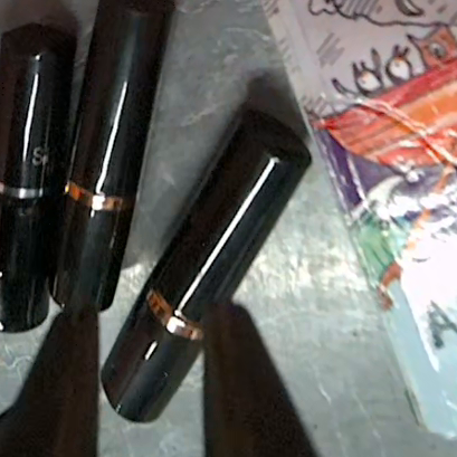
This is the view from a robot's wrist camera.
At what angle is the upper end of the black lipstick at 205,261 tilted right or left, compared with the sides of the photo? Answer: 29 deg right
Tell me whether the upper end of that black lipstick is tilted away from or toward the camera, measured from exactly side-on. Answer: toward the camera
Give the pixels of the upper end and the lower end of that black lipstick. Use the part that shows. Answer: 281,123 and 120,414
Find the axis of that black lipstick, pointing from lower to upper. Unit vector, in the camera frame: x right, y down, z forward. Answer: [0.48, -0.75, -0.45]
